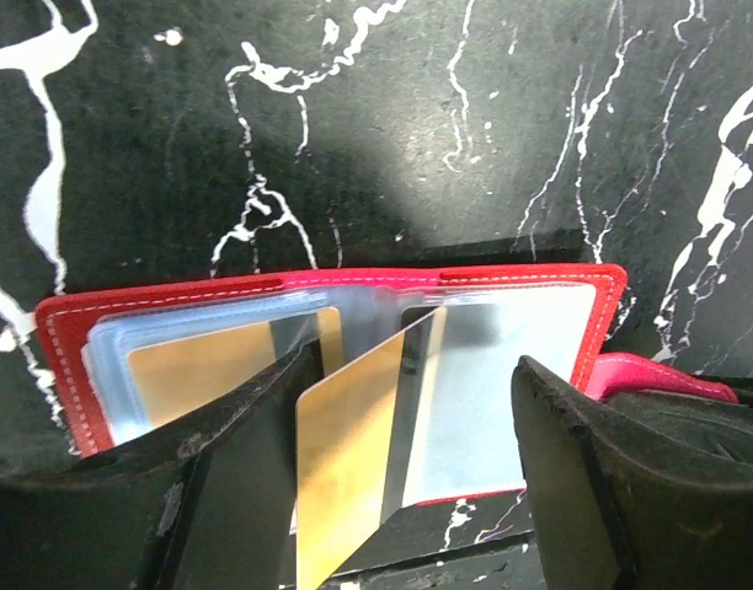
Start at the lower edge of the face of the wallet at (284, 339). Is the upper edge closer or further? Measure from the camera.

Closer.

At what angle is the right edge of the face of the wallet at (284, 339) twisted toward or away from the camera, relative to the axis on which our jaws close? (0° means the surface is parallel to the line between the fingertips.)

16 degrees away.

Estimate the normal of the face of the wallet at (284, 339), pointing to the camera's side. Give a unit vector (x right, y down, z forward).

[0.22, 0.48, -0.85]

